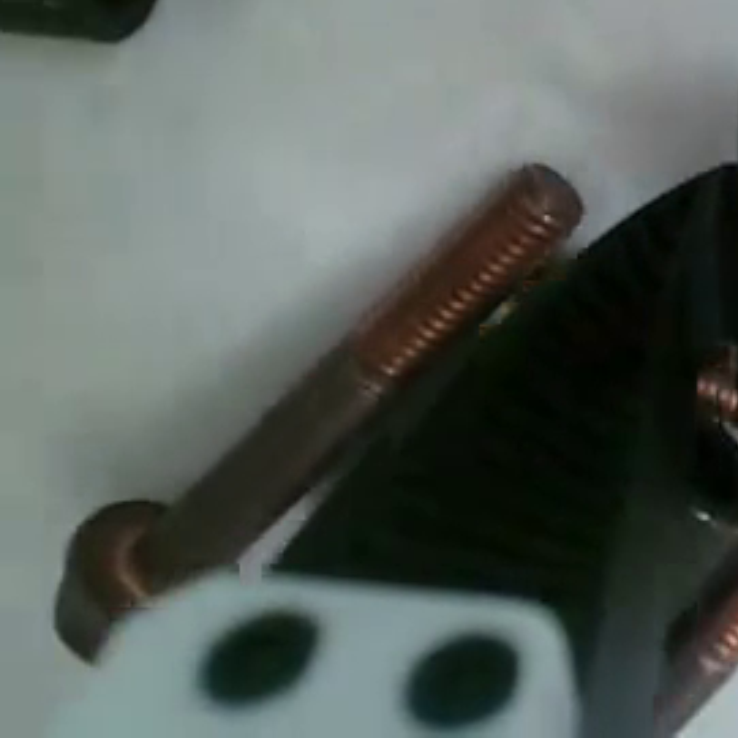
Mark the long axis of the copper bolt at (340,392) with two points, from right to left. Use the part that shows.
(566,182) and (69,647)
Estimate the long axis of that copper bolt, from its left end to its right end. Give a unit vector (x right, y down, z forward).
(0.62, -0.61, -0.49)
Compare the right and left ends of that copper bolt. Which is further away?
Left.
